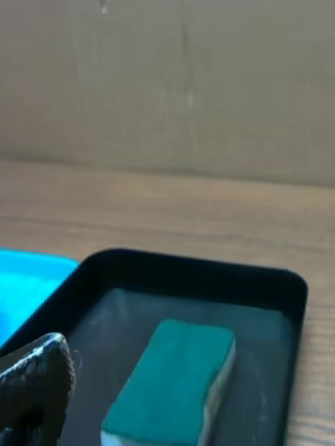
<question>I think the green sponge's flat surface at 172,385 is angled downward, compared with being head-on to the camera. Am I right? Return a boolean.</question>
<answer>False</answer>
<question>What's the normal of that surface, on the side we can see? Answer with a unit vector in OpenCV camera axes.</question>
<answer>(-0.06, -0.88, -0.47)</answer>
